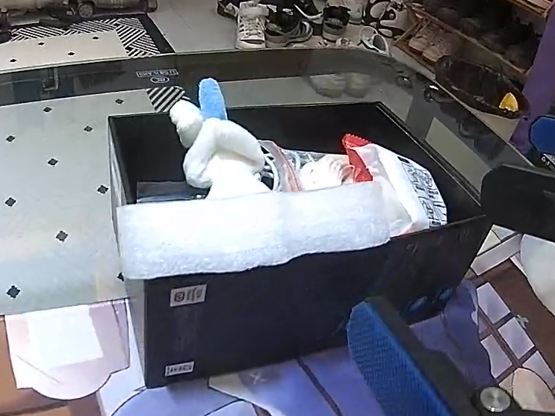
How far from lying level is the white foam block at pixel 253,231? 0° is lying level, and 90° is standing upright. 0 degrees
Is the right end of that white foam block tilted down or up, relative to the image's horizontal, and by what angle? Up by 9 degrees
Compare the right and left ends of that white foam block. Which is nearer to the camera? The left end
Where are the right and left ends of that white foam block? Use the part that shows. 386,207 and 119,250
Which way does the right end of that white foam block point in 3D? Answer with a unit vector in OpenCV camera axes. x=0.90, y=-0.13, z=0.42
